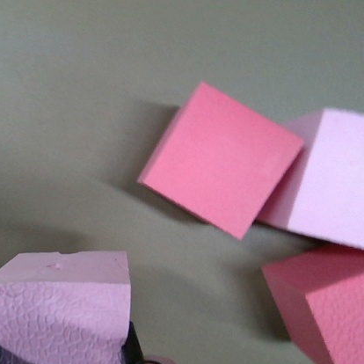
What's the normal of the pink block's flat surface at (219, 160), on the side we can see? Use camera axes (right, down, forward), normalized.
(0.16, 0.01, -0.99)
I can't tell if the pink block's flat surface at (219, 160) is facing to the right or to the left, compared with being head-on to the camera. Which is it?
Right.
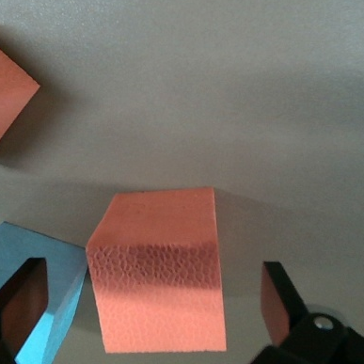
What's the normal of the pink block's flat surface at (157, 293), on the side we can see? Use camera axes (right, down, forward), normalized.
(-0.07, 0.34, -0.94)
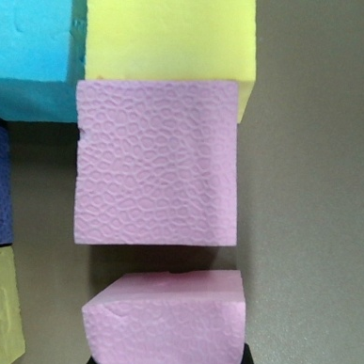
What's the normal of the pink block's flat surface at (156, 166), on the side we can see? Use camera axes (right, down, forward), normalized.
(-0.03, -0.10, -0.99)
